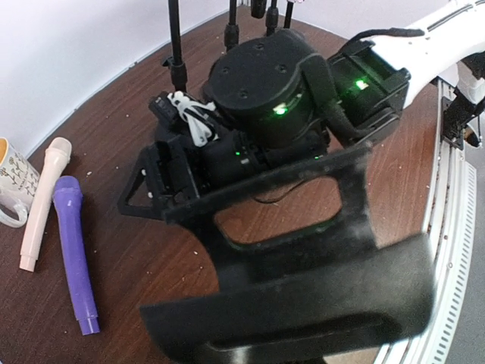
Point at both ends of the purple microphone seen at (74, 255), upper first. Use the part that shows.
(66, 176) and (91, 333)
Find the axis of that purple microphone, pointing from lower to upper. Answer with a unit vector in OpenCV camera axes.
x=-0.35, y=-0.86, z=0.38
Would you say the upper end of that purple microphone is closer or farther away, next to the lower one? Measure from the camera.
Farther away
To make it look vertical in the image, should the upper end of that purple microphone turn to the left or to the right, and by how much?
Turn it 9 deg right
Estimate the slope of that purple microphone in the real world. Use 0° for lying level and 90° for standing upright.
6 deg
